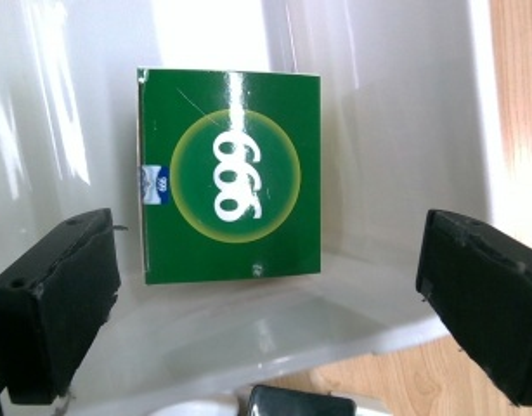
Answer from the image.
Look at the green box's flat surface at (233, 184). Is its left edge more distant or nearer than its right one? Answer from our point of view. Nearer
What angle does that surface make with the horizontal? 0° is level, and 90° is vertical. 1°
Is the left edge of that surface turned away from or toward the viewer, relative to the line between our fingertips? Toward
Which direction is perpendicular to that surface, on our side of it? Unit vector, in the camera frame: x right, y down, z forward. x=0.27, y=0.08, z=-0.96
